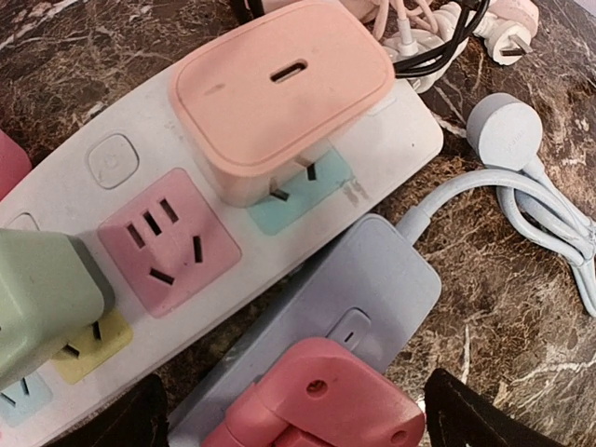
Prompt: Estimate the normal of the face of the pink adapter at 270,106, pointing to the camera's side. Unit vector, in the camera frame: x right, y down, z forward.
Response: [0.20, -0.05, -0.98]

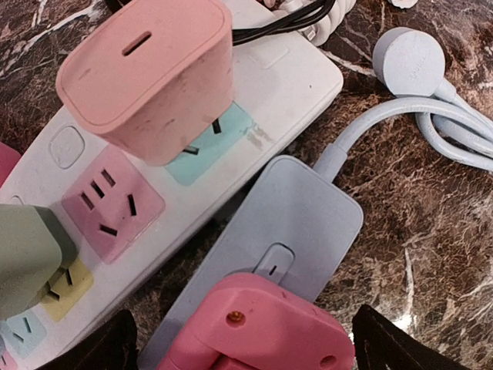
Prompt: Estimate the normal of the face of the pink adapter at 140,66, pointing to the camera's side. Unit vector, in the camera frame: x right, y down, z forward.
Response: [0.04, -0.07, -1.00]

